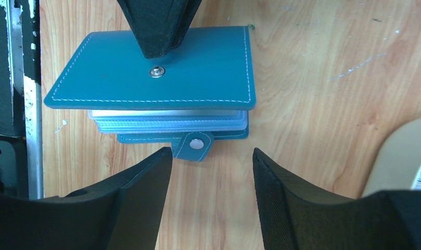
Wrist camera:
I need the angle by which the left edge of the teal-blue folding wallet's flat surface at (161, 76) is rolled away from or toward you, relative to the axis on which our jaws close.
toward me by 1 degree

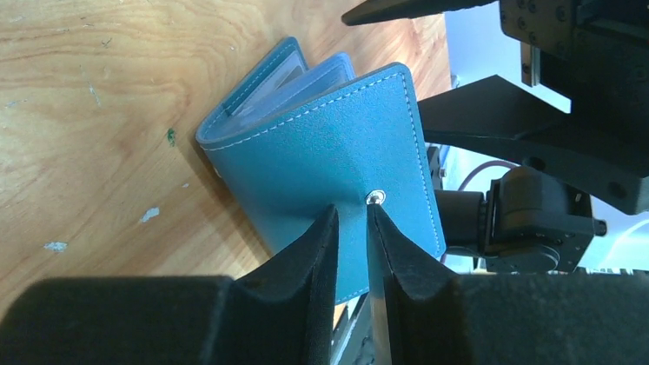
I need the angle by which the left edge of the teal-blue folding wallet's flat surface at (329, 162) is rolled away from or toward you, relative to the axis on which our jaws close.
toward me by 16 degrees

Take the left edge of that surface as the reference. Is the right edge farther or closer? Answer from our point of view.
farther

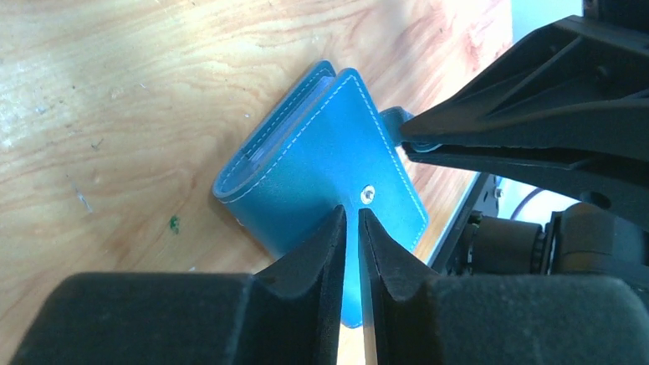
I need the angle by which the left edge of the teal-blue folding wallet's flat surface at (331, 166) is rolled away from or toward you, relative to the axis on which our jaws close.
toward me by 47 degrees

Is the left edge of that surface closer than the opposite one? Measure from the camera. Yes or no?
yes

